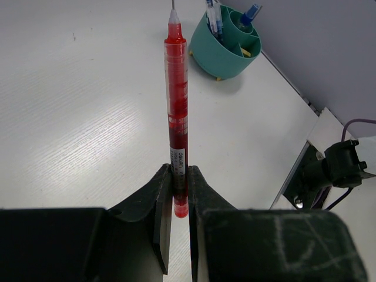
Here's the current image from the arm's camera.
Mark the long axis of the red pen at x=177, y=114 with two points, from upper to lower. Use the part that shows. x=174, y=0 and x=181, y=217
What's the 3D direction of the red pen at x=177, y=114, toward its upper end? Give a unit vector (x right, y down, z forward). [0.00, -0.82, -0.57]
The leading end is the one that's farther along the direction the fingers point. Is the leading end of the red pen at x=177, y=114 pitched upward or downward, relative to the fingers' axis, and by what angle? upward by 75 degrees
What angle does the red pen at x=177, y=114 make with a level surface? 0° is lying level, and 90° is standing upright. 51 degrees
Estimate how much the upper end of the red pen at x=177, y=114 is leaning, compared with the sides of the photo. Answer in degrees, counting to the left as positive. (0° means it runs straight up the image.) 2
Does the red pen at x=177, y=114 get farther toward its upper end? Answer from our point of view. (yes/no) no
